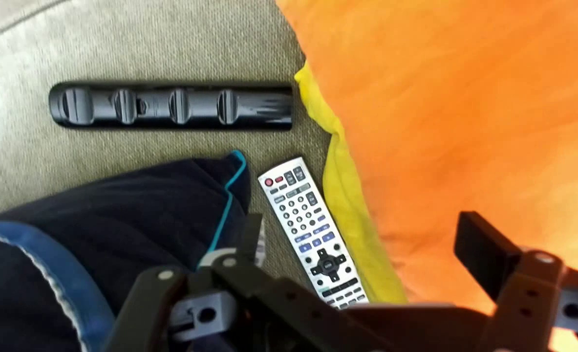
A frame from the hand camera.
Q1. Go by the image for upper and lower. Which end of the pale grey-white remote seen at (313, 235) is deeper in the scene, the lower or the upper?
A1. The lower end

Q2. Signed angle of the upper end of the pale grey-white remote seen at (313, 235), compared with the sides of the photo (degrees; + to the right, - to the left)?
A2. -25

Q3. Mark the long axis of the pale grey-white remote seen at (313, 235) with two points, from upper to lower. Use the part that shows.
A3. (279, 164) and (348, 311)

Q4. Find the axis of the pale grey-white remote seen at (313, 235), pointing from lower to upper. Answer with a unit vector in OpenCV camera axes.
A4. (-0.42, -0.90, -0.11)

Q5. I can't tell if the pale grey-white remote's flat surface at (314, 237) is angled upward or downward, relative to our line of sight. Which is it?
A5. Downward

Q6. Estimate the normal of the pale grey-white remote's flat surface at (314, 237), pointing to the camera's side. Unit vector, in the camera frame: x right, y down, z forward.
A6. (-0.05, 0.15, -0.99)

